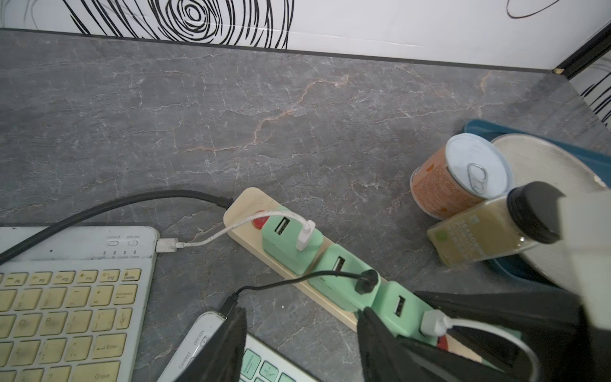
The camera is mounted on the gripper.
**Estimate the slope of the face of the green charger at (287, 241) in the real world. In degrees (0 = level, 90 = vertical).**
7°

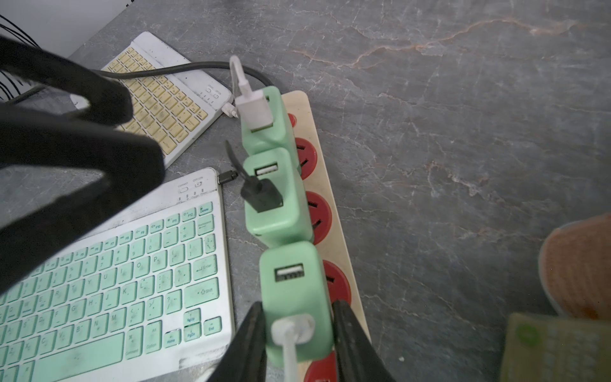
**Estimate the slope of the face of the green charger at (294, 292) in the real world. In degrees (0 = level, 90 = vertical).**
4°

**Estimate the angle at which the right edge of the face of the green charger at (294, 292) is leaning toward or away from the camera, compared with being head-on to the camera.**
Toward the camera by 10°

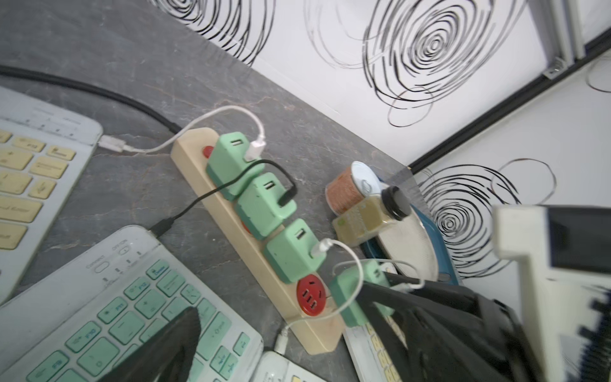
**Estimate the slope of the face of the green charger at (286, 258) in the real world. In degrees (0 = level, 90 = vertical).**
88°

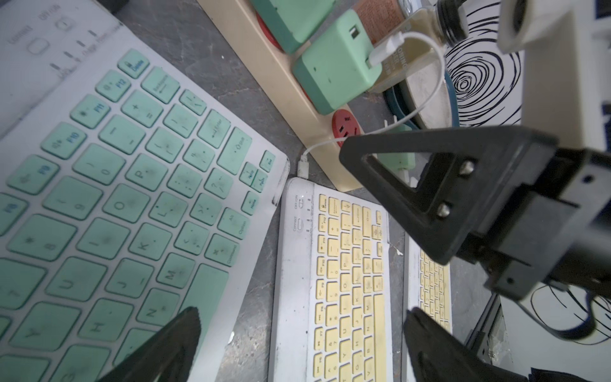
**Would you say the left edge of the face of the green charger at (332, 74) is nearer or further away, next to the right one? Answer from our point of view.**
Further away

